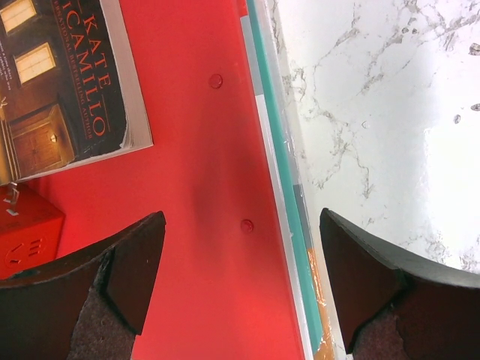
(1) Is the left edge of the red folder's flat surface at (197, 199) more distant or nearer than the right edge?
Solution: More distant.
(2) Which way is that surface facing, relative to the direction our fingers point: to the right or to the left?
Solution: To the left.
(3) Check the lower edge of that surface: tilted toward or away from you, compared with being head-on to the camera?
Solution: Away from me.
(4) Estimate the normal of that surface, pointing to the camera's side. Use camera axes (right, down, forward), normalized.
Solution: [-0.42, 0.18, -0.89]
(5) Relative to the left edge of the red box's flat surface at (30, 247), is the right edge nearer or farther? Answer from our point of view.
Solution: Farther.
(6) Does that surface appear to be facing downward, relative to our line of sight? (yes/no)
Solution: Yes.
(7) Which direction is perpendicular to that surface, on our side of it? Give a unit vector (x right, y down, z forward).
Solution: [0.84, 0.47, -0.26]
